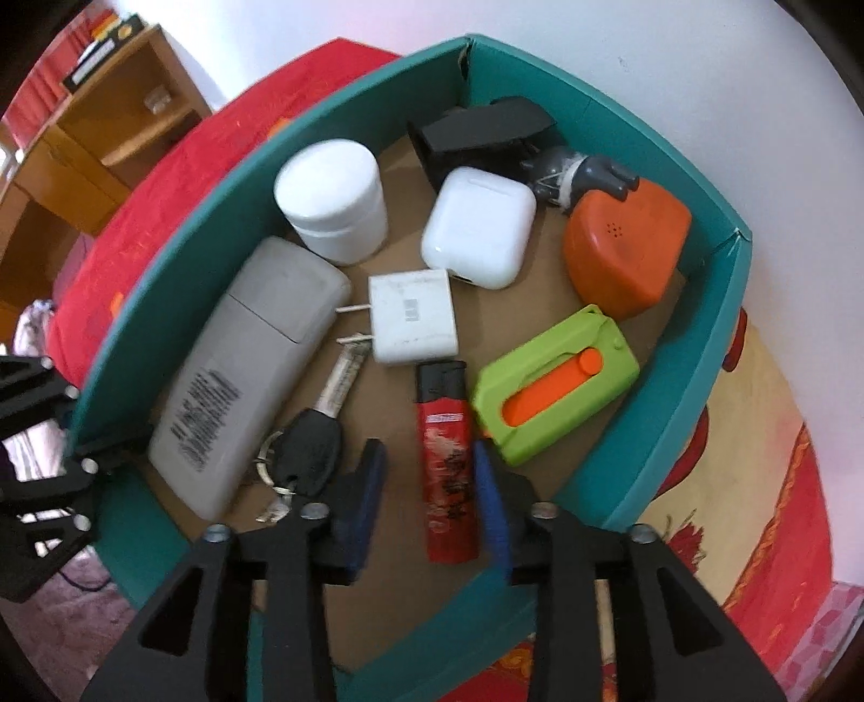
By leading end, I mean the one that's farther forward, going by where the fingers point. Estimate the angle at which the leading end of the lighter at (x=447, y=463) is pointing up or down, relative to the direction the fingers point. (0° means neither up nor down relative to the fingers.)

67 degrees up.

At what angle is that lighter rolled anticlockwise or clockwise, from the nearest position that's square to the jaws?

6 degrees anticlockwise.

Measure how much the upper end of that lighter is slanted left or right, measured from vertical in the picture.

5 degrees left.

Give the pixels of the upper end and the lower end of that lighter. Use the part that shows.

(x=437, y=360) and (x=457, y=564)

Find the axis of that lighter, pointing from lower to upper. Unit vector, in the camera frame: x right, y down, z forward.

(-0.09, -0.98, 0.17)

